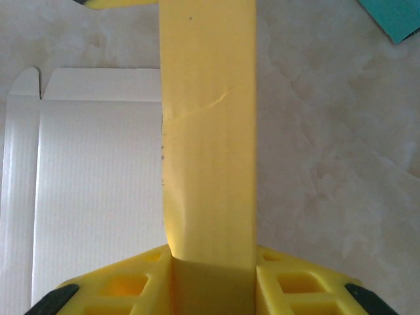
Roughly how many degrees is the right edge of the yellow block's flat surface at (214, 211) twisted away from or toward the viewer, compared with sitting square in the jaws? 6 degrees toward the viewer
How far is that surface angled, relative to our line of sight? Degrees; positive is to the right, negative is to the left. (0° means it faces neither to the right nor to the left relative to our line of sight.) -5
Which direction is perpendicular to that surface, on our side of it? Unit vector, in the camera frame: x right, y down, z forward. [-0.11, -0.02, -0.99]
